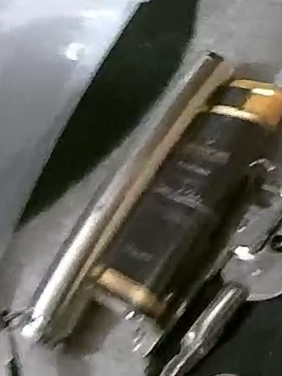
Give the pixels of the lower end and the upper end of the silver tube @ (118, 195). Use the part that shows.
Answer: (35, 345) and (217, 53)
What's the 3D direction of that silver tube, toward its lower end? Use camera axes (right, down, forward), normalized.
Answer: x=-0.53, y=0.81, z=-0.25
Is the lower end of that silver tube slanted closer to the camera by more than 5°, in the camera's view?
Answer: yes
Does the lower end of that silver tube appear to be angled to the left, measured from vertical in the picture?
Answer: yes
